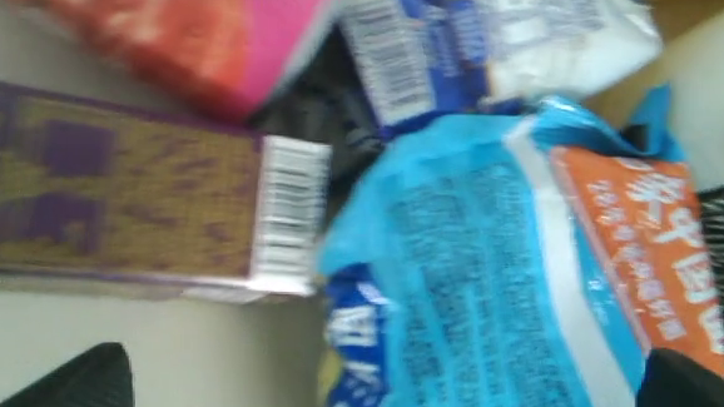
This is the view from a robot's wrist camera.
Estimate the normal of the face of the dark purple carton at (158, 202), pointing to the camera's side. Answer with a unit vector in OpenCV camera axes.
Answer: x=0.42, y=-0.18, z=-0.89
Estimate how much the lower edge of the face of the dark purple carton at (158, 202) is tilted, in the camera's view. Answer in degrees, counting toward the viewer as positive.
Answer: 10
